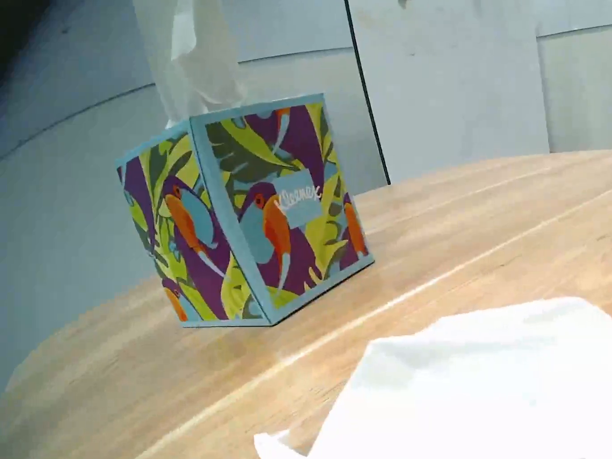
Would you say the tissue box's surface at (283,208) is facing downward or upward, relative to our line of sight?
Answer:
Up.
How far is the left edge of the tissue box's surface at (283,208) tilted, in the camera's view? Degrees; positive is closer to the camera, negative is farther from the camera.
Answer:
39
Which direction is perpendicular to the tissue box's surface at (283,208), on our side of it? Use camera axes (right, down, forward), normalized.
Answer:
x=0.66, y=-0.12, z=-0.74
